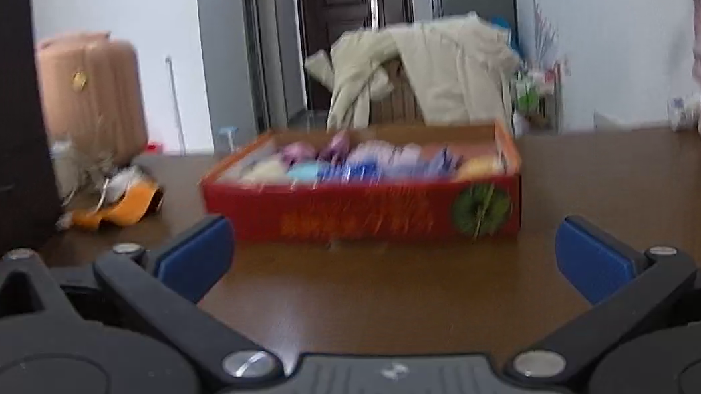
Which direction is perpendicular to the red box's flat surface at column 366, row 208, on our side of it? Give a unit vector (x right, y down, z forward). x=-0.19, y=0.40, z=-0.90
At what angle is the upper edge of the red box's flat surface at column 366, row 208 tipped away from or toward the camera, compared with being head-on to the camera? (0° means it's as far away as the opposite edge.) Toward by 25°.
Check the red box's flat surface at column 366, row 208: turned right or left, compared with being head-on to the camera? Left.
